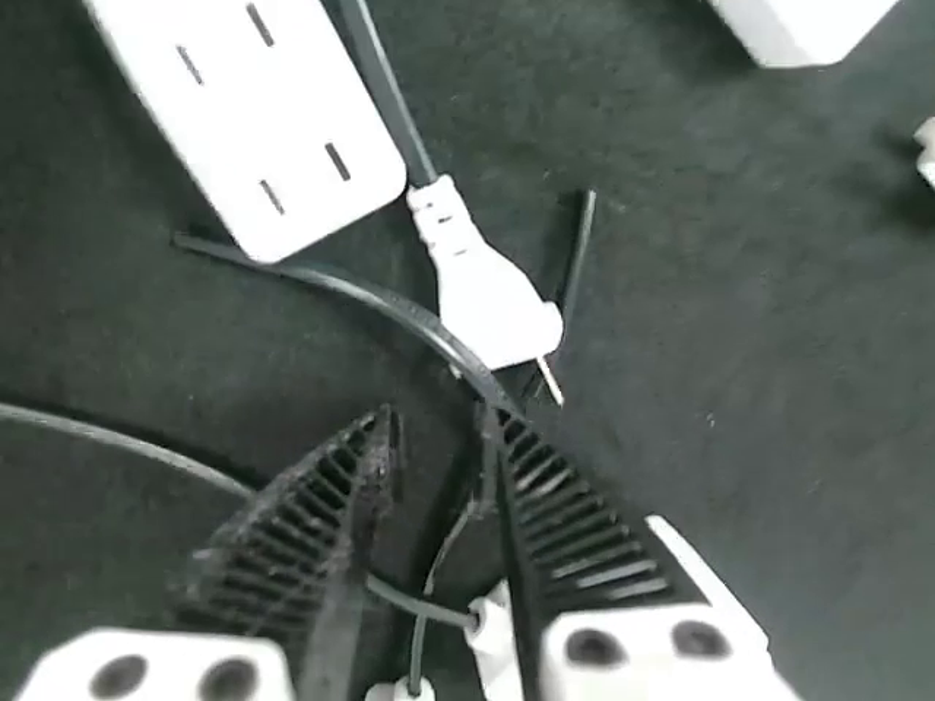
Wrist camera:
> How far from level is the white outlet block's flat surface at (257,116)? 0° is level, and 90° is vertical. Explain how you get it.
Normal (right, down, forward): x=0.25, y=0.35, z=-0.90
Up: x=0.22, y=0.39, z=-0.89
Result: 3°
